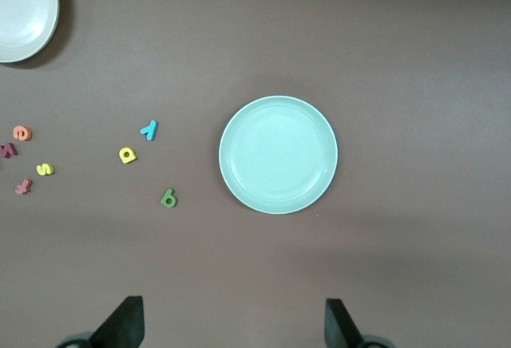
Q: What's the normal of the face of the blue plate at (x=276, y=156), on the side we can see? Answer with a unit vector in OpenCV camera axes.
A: [-0.02, 0.14, -0.99]
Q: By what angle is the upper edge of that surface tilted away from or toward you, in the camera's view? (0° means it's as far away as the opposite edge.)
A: toward by 5 deg
